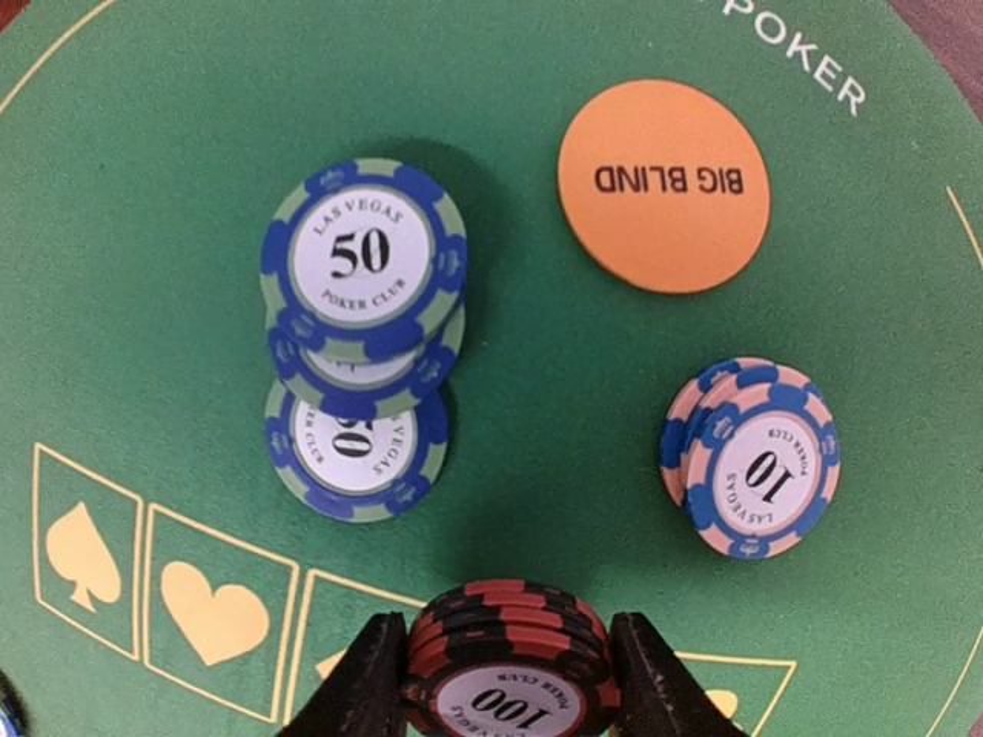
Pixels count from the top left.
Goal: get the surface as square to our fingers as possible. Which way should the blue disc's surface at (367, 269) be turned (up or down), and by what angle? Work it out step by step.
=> Normal (right, down, forward): [0.04, -0.06, -1.00]
Fingers: [0.02, -0.41, 0.91]
Result: Turn it down by 27°
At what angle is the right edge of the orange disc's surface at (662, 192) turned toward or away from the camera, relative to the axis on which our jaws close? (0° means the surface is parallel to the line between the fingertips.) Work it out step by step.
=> Normal (right, down, forward): [0.01, 0.06, -1.00]
Line between the fingertips: [1.00, -0.02, -0.03]
Result: Away from the camera by 2°
